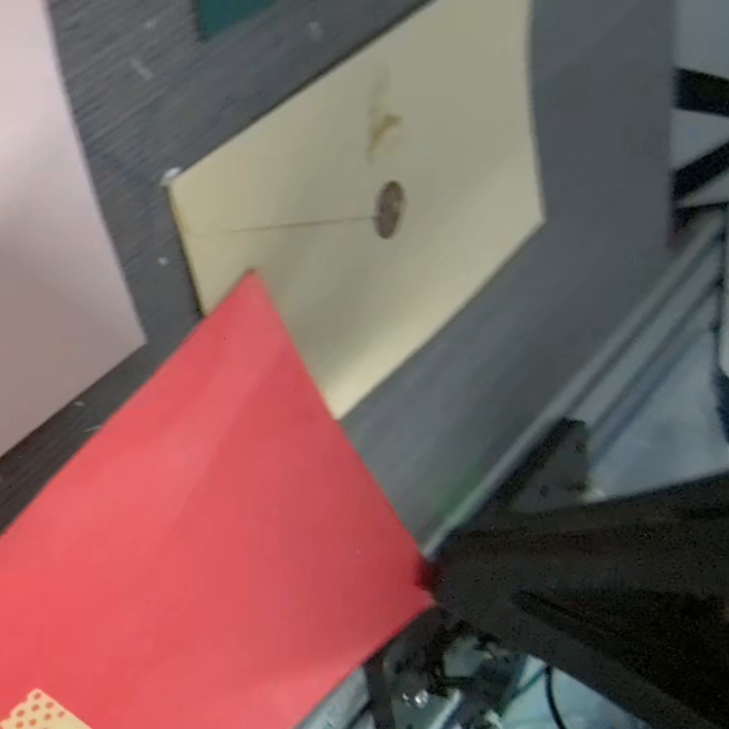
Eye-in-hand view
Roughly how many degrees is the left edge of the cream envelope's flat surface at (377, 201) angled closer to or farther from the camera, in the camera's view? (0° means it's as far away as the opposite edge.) 62° closer
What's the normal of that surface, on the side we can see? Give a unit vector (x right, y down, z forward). [0.88, 0.03, -0.47]
